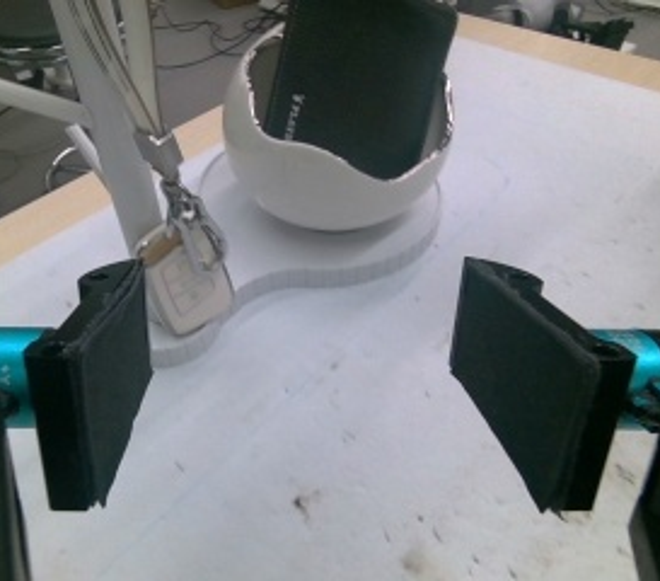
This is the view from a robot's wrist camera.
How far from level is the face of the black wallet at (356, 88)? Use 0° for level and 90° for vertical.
60 degrees.
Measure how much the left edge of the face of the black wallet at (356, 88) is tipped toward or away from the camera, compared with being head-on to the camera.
19 degrees toward the camera.
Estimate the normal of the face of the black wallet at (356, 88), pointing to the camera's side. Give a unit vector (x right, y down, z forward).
x=0.27, y=0.27, z=-0.92
